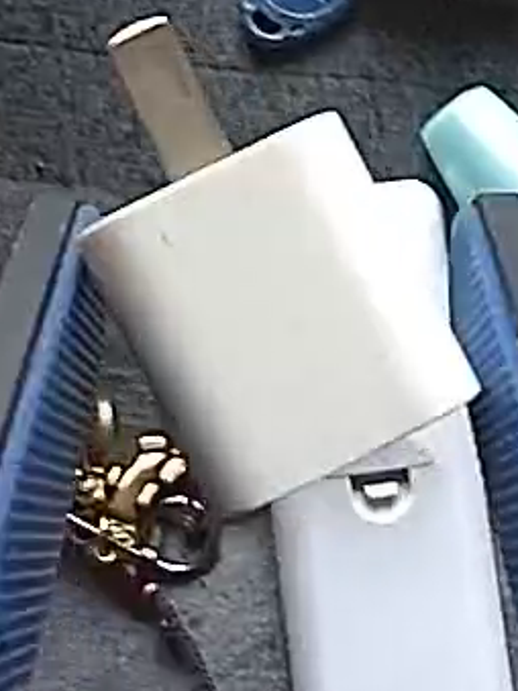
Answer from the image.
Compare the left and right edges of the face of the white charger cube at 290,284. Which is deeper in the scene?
The left edge.
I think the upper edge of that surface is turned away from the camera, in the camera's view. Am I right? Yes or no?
Yes.
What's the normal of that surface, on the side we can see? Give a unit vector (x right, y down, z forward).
(-0.29, -0.15, -0.94)
